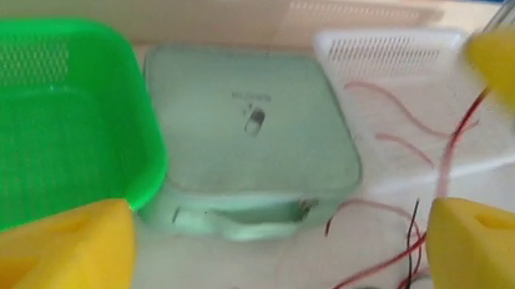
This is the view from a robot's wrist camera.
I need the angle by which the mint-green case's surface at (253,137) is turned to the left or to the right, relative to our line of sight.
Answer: 21 degrees right.
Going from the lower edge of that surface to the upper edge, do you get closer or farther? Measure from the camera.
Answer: Farther.
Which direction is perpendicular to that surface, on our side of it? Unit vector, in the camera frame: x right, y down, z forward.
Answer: [0.31, -0.55, -0.77]
